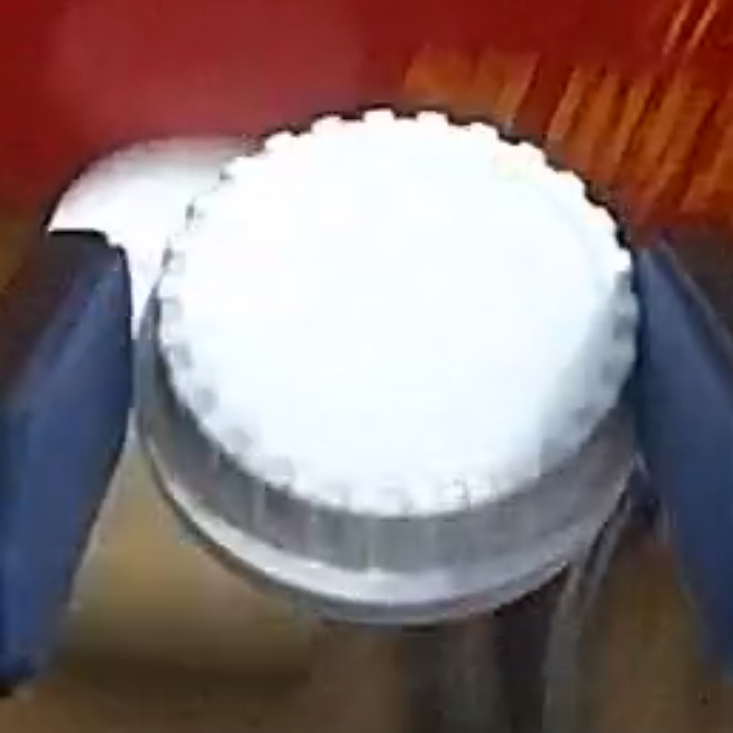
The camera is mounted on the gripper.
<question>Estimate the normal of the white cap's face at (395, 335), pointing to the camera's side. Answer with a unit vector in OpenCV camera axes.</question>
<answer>(0.00, -0.34, -0.94)</answer>
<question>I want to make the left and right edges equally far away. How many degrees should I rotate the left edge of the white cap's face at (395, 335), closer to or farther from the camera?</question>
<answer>Turn it 1° farther from the camera</answer>
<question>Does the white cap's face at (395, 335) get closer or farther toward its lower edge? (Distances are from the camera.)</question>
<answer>Closer</answer>
